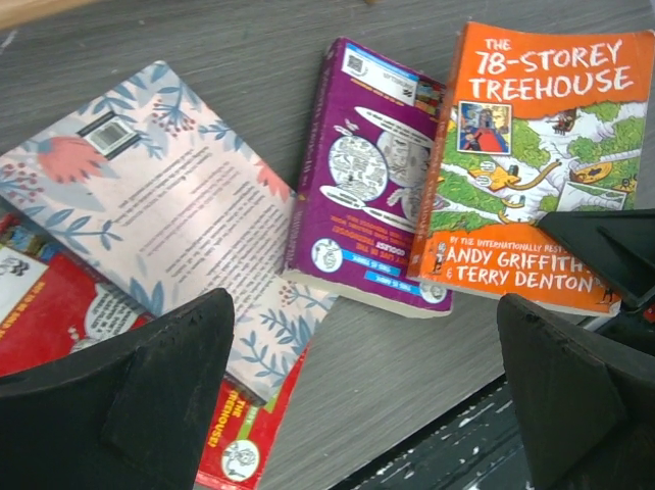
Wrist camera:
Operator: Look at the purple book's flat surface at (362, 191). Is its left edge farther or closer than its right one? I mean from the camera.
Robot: closer
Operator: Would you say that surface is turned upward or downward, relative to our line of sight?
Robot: upward
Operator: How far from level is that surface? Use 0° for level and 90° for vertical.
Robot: 12 degrees
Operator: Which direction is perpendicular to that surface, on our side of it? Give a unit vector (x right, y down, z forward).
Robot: x=0.45, y=-0.22, z=-0.87
